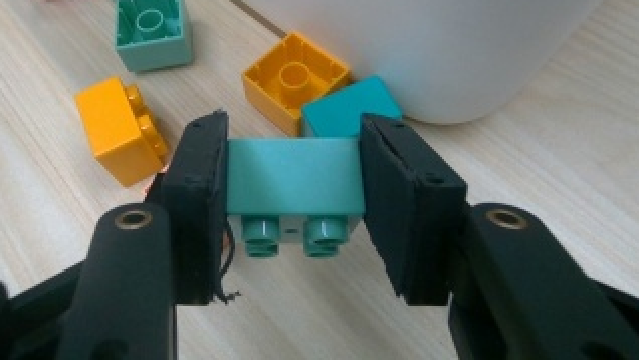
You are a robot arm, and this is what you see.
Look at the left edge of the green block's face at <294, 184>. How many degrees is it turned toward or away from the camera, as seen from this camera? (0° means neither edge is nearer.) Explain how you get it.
Normal (right, down, forward): [0.13, -0.30, -0.95]
Result: Toward by 5 deg.
